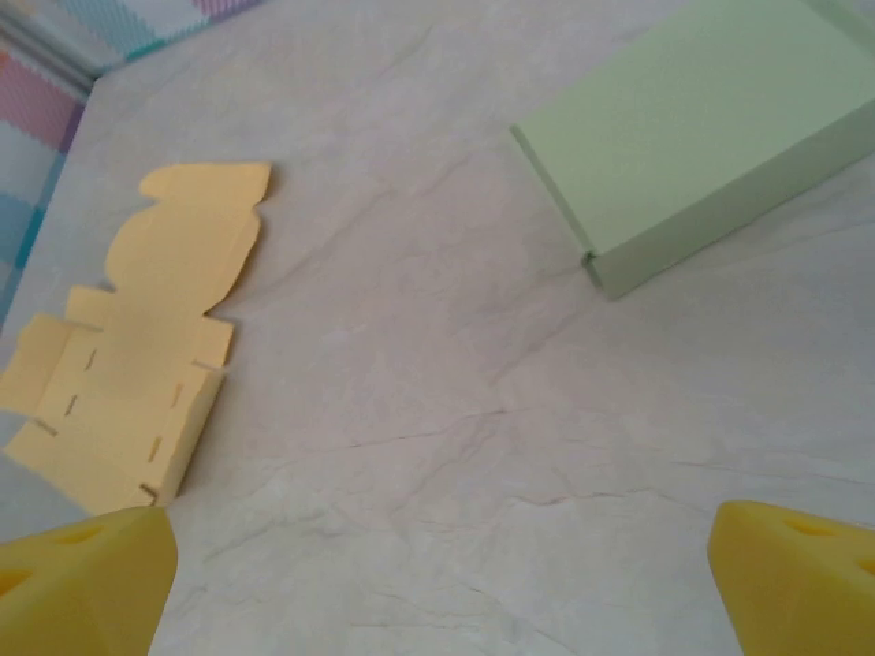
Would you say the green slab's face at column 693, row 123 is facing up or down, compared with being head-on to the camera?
Up

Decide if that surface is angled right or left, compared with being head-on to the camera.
Left

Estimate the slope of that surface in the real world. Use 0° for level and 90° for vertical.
1°

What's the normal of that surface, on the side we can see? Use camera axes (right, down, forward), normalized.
(-0.47, -0.31, -0.83)

